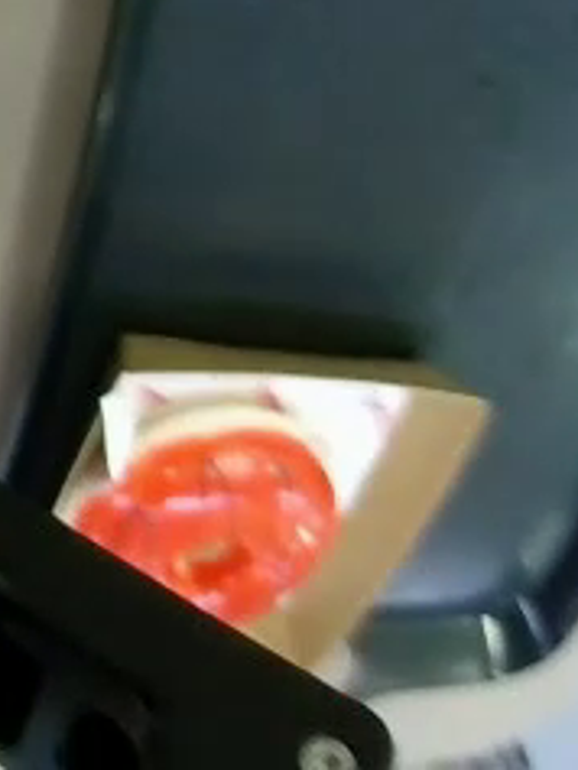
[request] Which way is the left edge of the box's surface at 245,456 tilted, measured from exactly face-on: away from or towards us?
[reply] towards us
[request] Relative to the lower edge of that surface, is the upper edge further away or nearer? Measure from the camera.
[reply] nearer
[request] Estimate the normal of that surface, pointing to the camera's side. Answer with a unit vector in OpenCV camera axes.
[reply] [0.39, 0.51, -0.77]
